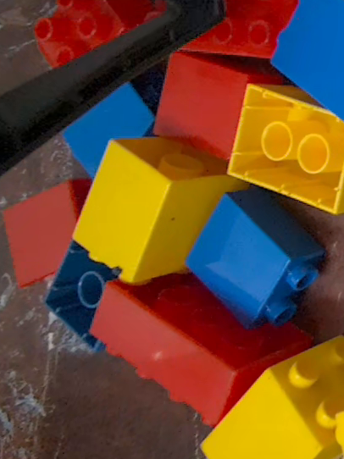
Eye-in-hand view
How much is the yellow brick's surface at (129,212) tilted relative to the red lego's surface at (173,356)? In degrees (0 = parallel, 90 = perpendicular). 0 degrees
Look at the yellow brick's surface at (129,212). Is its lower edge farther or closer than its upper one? Farther
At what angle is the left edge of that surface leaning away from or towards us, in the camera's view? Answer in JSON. {"direction": "away", "degrees": 56}
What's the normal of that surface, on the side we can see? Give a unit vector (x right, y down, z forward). (-0.80, 0.12, -0.59)
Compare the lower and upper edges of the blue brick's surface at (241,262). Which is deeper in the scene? Lower
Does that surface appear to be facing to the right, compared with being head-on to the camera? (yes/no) No
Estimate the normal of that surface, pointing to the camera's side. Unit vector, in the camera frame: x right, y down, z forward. (-0.79, 0.11, -0.60)
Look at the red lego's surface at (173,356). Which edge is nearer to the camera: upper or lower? Upper
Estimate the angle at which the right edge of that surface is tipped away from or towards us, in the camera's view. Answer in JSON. {"direction": "towards", "degrees": 54}
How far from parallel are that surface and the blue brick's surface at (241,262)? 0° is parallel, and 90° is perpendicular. 1 degree
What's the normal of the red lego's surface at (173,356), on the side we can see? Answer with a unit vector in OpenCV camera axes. (-0.80, 0.11, -0.59)
